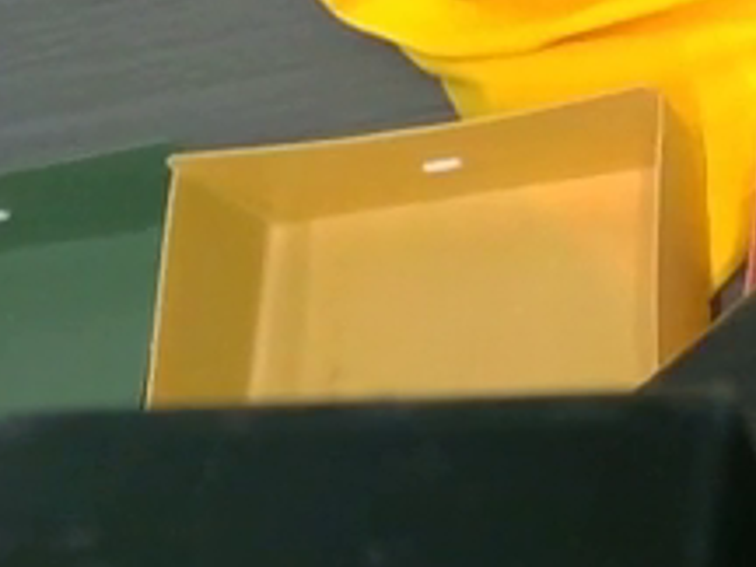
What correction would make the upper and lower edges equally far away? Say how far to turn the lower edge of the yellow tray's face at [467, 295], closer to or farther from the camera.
Turn it 17 degrees farther from the camera.

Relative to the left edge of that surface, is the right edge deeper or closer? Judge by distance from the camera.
Closer.

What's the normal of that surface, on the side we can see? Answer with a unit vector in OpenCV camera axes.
x=-0.45, y=-0.28, z=-0.85

